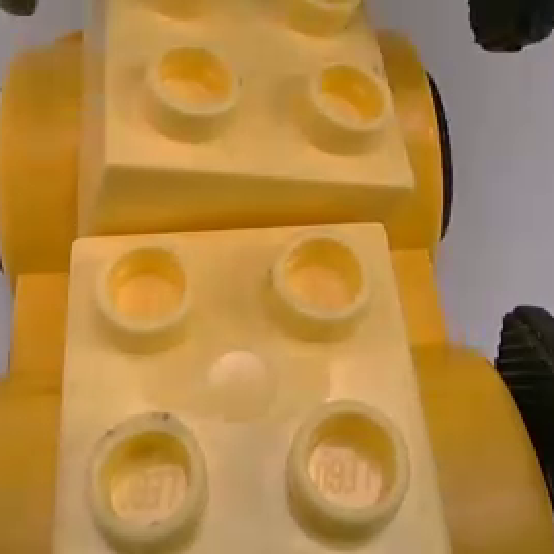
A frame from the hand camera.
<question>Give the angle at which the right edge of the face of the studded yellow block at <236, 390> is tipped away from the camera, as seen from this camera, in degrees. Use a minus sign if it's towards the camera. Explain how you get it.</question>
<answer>Normal (right, down, forward): x=0.12, y=-0.46, z=-0.88
Result: 5</answer>
